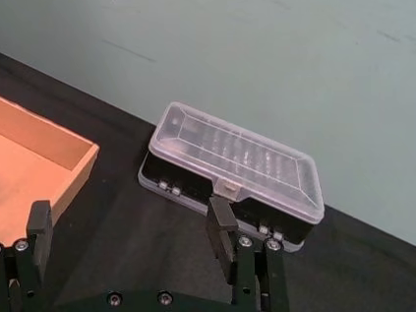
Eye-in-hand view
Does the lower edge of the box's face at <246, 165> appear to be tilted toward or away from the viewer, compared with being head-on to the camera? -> toward
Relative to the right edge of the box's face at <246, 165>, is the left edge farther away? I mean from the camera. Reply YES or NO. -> NO
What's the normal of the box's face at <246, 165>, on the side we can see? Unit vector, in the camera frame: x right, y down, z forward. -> [0.39, -0.71, -0.59]
